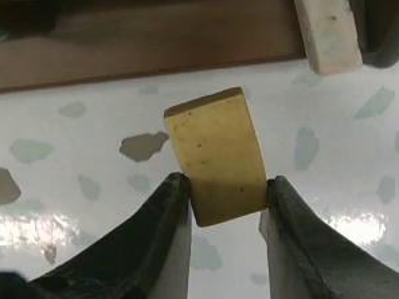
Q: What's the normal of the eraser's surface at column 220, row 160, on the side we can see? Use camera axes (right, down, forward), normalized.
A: [-0.05, 0.23, -0.97]
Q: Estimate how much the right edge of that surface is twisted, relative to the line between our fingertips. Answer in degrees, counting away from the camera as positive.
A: 1
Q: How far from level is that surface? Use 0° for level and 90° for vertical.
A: 2 deg.
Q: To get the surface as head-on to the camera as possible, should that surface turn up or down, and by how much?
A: Turn it up by 15 deg.
